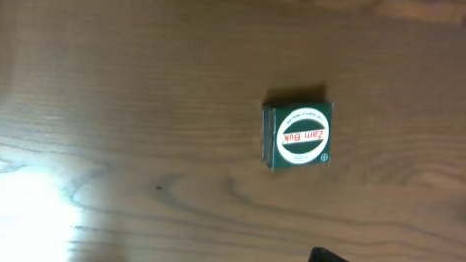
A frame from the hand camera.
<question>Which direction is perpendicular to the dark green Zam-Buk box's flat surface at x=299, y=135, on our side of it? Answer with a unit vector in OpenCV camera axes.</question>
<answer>[0.36, 0.19, -0.92]</answer>
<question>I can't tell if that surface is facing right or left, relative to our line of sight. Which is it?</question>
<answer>Right</answer>
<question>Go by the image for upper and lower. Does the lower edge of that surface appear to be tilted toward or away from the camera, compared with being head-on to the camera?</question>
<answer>Away</answer>
